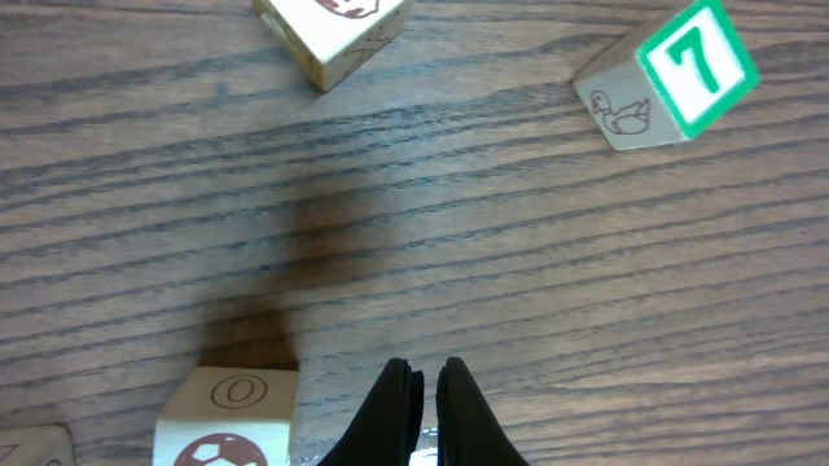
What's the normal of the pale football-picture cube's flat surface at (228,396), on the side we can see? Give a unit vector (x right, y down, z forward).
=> x=0.11, y=-0.99, z=-0.09
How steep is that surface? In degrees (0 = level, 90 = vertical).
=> 89°
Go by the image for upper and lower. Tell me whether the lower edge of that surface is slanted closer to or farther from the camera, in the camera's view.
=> Closer
